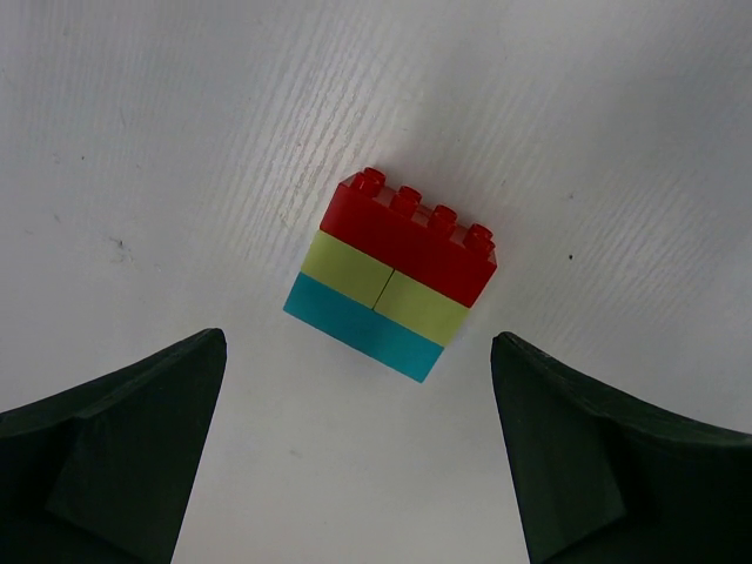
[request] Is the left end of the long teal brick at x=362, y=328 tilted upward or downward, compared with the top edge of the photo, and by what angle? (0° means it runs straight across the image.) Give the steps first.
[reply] Ends: left x=291, y=288; right x=433, y=367
Result: up by 29°
